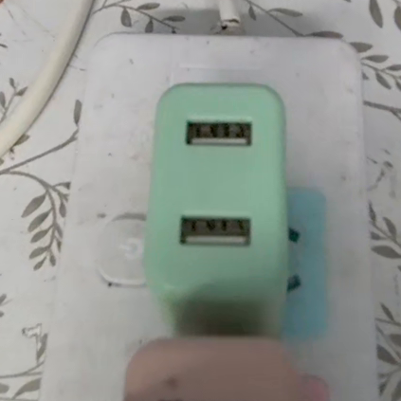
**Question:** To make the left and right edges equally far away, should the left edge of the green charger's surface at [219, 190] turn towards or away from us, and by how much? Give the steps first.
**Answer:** Normal (right, down, forward): x=-0.05, y=-0.32, z=-0.95
Result: Turn it 1° towards us

